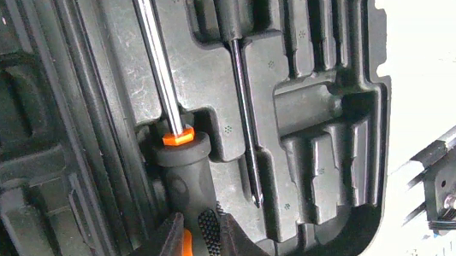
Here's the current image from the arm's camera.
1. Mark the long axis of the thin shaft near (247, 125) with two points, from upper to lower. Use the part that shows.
(235, 39) and (258, 207)
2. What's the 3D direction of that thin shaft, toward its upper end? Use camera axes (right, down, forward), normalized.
x=-0.15, y=-0.97, z=-0.20
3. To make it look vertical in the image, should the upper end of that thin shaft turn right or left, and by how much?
Turn it 8° right
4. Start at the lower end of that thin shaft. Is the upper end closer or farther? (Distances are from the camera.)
Closer
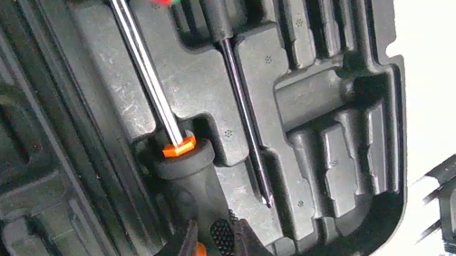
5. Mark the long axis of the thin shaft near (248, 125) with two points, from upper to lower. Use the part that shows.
(226, 38) and (269, 206)
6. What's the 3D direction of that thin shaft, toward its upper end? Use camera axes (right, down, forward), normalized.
x=-0.26, y=-0.89, z=-0.37
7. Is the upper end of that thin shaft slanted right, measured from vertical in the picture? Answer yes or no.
No
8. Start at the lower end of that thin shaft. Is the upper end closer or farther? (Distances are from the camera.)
Closer
